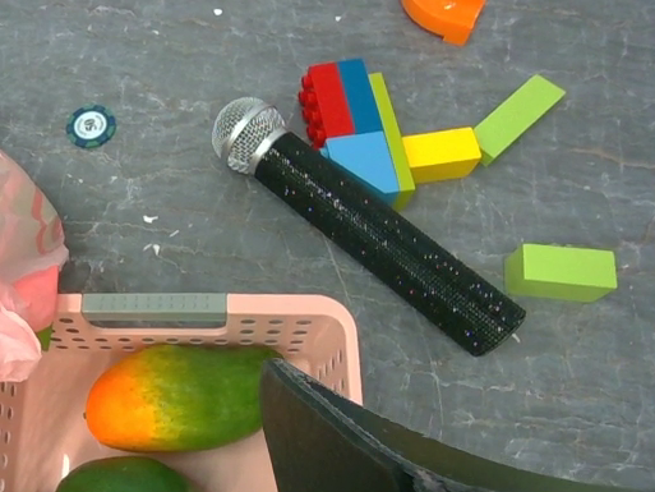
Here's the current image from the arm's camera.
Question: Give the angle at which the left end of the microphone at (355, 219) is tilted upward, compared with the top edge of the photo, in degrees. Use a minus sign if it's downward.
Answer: 38

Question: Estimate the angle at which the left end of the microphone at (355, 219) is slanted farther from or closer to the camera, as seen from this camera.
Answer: 6° farther

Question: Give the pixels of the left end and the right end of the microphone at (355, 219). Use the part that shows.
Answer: (219, 112) and (506, 339)

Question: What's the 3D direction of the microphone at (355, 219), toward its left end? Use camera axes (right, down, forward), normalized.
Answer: x=-0.75, y=-0.65, z=0.10

